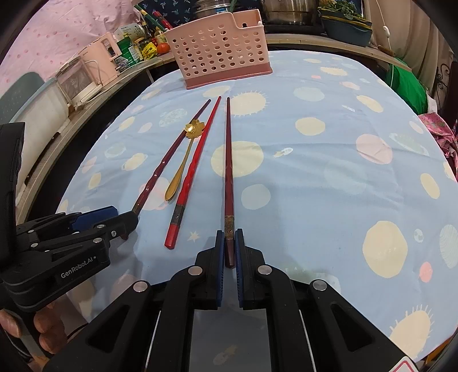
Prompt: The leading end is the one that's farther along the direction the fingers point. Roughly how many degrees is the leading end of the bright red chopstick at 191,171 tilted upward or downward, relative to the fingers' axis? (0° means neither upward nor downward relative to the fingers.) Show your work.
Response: Ends: upper 220,96; lower 168,249
Axis, lower to upper (right, down, forward): (0.14, -0.82, 0.56)
Fingers: (0.00, -0.22, 0.98)
Result: Upward by 43 degrees

